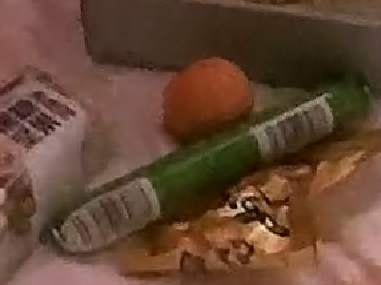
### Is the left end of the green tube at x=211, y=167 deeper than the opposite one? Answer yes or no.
No.

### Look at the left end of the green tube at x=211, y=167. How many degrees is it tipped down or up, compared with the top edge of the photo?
Down by 27°.

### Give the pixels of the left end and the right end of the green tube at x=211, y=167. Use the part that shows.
x=55, y=244 and x=366, y=89

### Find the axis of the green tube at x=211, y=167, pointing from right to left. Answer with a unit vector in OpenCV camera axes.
(-0.79, 0.38, -0.48)

